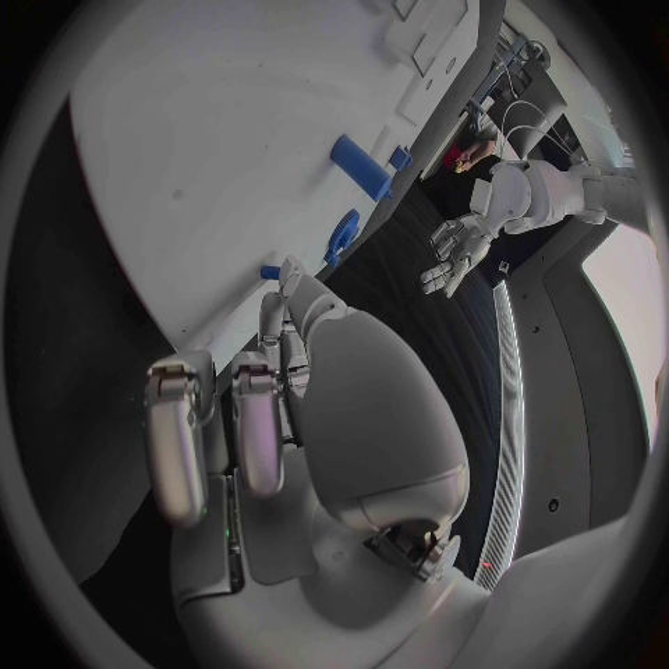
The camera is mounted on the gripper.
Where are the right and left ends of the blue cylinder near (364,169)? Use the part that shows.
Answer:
(390,197) and (335,144)
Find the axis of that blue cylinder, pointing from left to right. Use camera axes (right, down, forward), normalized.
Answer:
x=0.72, y=0.69, z=0.03
